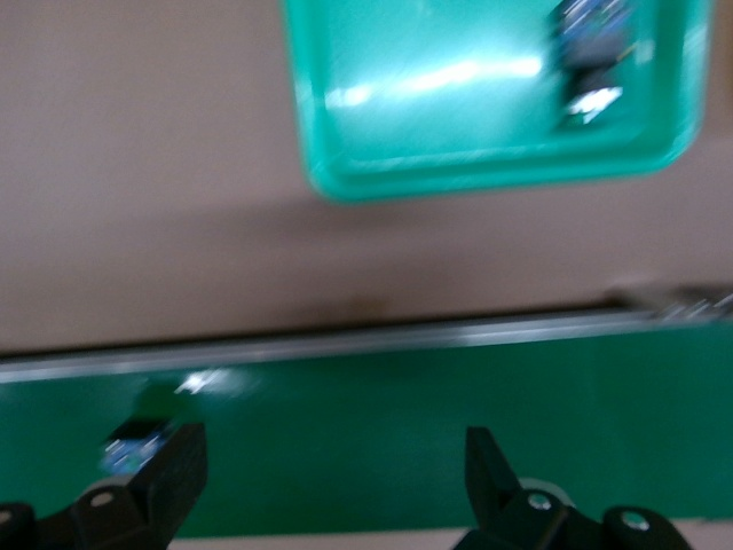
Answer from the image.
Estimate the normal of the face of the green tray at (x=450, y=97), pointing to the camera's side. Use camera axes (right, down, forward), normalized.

[-0.08, 0.25, -0.97]

